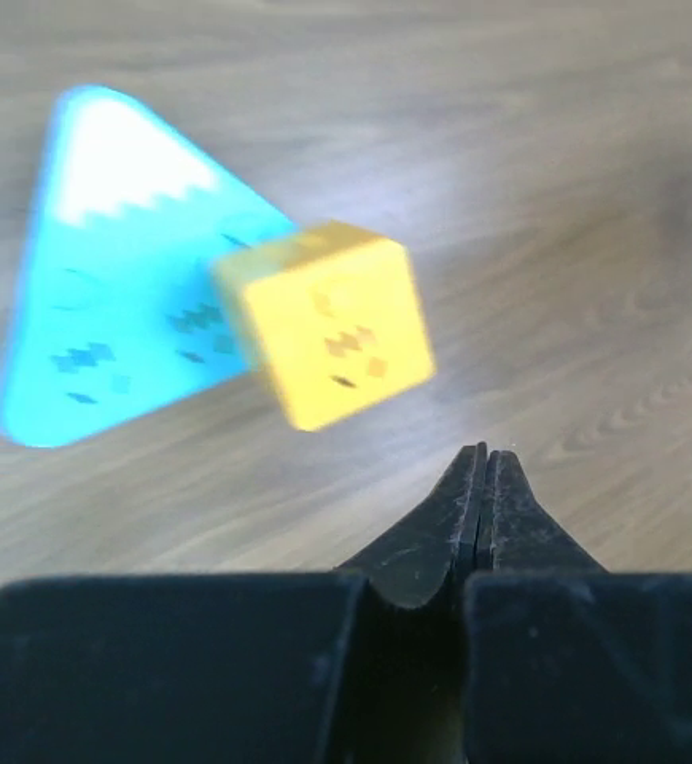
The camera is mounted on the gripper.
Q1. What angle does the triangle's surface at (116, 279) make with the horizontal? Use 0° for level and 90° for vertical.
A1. 11°

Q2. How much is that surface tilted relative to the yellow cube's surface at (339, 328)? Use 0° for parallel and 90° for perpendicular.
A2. 4°

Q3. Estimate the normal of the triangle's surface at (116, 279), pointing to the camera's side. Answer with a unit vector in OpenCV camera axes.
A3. (0.34, 0.26, -0.90)

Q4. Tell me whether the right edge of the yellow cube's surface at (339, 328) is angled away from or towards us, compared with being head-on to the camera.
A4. Away

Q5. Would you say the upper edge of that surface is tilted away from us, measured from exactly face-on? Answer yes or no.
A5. No

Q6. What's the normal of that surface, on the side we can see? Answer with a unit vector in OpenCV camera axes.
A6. (0.36, 0.31, -0.88)

